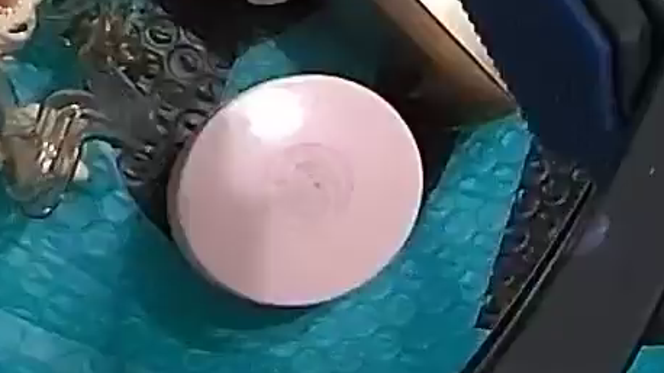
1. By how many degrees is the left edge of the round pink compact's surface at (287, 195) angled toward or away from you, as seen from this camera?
18 degrees toward me
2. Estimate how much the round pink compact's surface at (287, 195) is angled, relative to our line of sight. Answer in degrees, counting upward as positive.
-1
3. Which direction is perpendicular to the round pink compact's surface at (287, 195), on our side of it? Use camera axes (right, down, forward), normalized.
[0.35, 0.00, -0.94]
